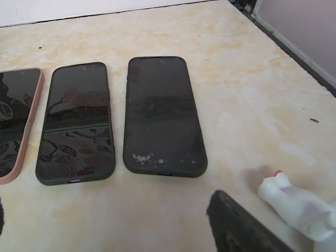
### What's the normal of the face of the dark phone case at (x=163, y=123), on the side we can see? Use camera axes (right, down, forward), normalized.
(0.10, -0.59, -0.80)

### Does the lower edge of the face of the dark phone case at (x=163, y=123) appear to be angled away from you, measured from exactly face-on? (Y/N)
N

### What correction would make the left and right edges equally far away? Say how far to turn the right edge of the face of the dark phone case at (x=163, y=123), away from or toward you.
Turn it 6° toward me.

